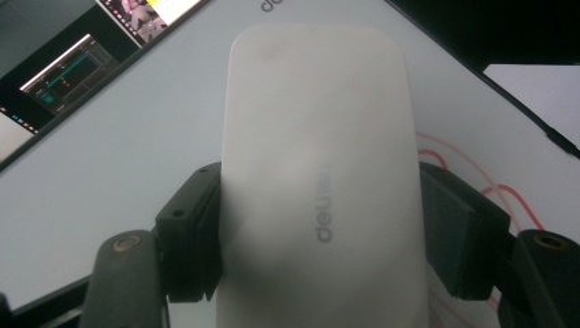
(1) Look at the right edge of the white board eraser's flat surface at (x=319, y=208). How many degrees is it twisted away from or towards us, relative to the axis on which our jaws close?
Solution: 1 degree away from us
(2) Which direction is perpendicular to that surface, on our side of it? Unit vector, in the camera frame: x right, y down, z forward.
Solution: [0.02, -0.22, -0.97]
